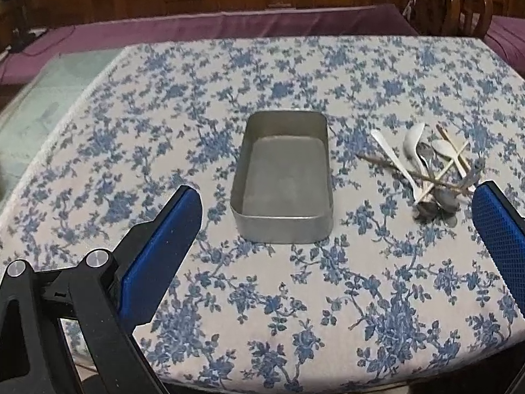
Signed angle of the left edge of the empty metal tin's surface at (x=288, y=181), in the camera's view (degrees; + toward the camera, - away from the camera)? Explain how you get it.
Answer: Normal (right, down, forward): [-0.10, -0.64, -0.76]
Result: -4
